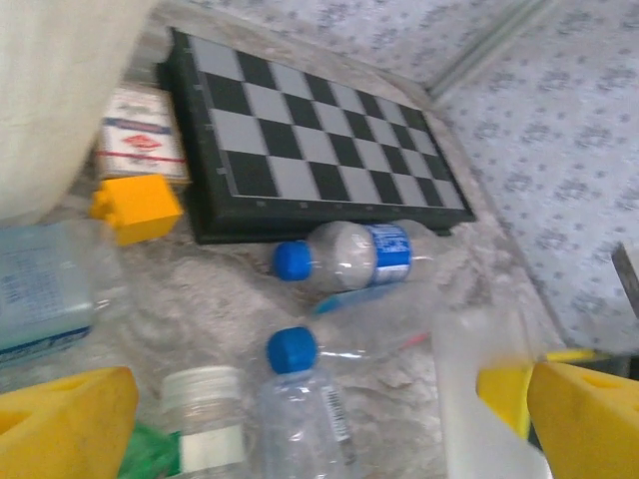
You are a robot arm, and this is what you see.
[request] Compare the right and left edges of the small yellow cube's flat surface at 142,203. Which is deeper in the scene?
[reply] Right.
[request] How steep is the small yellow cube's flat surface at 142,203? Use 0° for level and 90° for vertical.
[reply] 3 degrees.
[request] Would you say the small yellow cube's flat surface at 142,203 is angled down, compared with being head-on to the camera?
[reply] No.
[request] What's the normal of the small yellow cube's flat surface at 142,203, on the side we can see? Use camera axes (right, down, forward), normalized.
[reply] (0.59, -0.41, -0.70)
